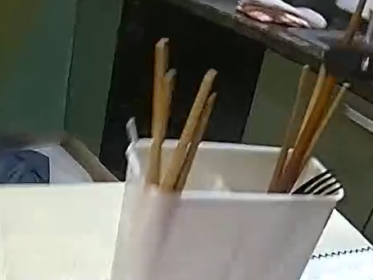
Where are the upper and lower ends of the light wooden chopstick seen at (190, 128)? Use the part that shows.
(212, 69) and (167, 188)
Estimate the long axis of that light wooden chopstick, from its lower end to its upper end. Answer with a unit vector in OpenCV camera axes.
x=0.30, y=-0.77, z=-0.57
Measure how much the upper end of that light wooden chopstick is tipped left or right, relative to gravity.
right by 7°
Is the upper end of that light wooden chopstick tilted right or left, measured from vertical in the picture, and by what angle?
right by 21°
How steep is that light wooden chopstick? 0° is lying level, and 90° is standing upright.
79°
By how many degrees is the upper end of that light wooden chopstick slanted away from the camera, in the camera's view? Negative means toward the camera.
-34
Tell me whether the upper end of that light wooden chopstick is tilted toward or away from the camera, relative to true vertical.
toward the camera
